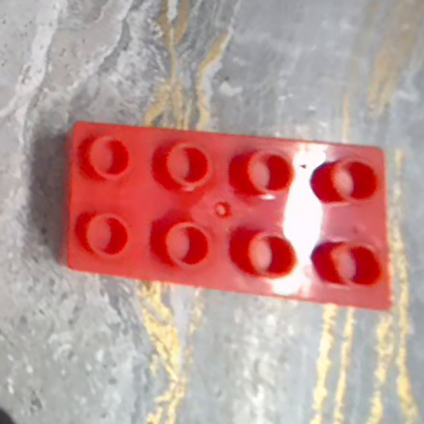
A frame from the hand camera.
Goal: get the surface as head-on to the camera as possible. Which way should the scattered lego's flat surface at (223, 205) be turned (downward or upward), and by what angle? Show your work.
Normal (right, down, forward): [0.33, -0.04, -0.94]
Result: turn it 3 degrees downward
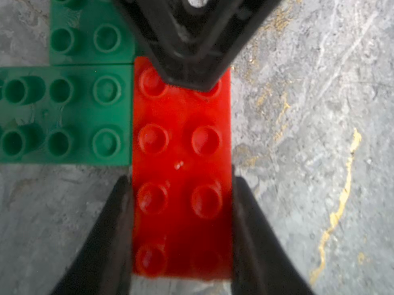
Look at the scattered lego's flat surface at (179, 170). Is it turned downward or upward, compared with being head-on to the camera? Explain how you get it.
Normal (right, down, forward): [0.00, 0.18, -0.98]
Result: downward
